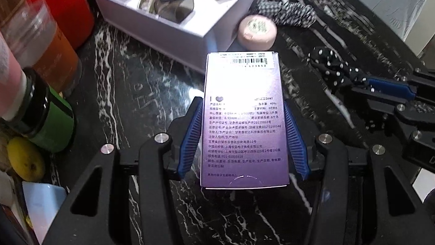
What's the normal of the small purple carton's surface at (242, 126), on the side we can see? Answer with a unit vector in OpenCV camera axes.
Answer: x=-0.08, y=-0.20, z=-0.98
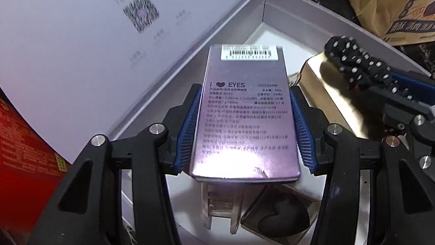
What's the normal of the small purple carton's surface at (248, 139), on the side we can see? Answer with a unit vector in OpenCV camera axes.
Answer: x=-0.17, y=-0.47, z=-0.86
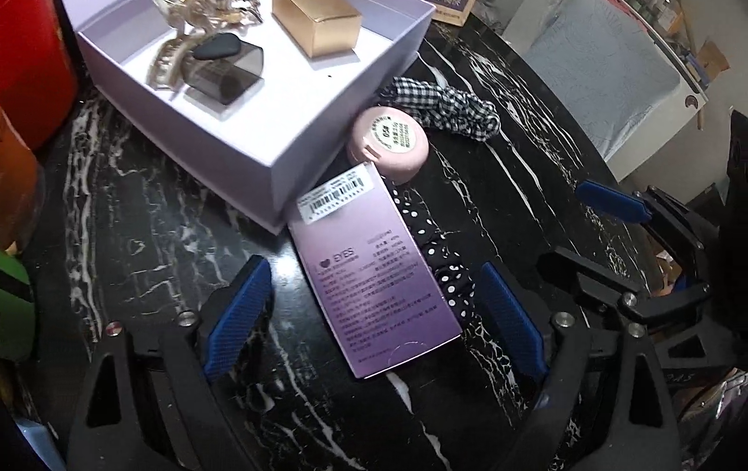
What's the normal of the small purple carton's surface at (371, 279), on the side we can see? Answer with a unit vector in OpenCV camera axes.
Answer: x=-0.17, y=-0.15, z=-0.97
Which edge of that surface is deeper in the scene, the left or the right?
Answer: Left.
